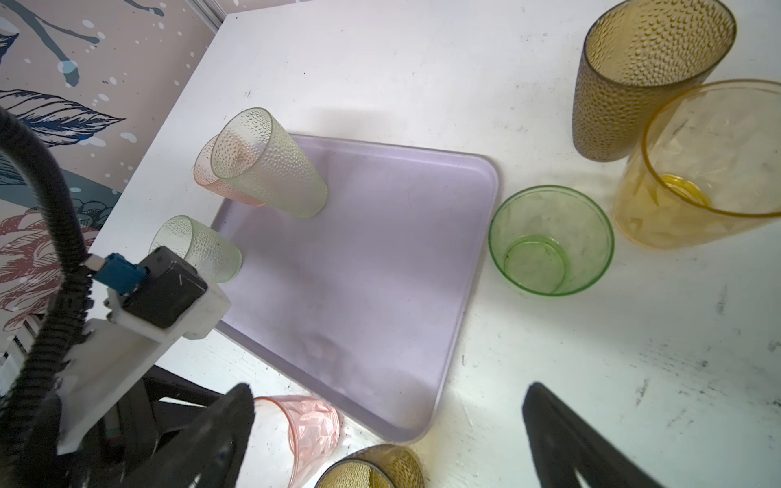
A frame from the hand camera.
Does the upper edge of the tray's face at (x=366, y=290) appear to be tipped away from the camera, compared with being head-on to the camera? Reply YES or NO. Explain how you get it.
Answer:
Normal (right, down, forward): x=-0.35, y=-0.32, z=-0.88
Result: YES
